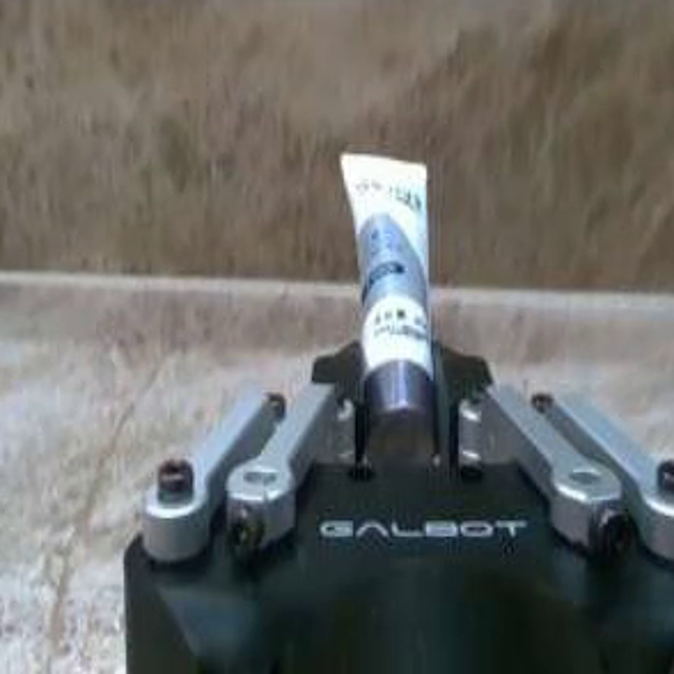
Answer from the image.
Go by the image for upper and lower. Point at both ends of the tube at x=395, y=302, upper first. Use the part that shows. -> x=391, y=150 and x=400, y=461
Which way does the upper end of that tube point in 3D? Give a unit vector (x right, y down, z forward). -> (0.05, -0.60, 0.80)
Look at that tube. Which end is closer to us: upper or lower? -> The lower end.
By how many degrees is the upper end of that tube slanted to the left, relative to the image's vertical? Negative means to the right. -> 2
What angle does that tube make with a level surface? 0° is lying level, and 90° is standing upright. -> 81°.
